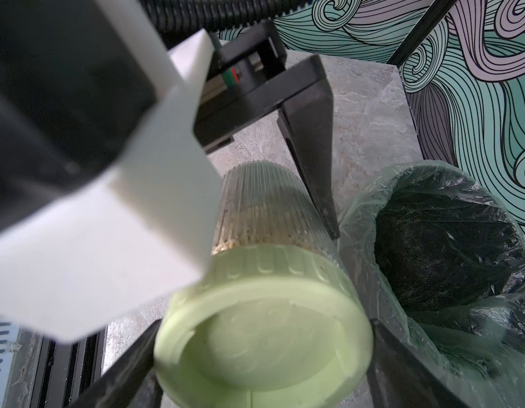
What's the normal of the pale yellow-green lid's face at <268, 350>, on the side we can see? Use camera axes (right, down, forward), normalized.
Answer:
[0.04, 0.42, -0.91]
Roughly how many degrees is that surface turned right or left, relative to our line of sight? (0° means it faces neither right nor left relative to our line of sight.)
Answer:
right by 6°
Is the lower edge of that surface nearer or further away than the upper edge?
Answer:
further away
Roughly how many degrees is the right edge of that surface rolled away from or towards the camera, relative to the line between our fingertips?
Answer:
away by 3°
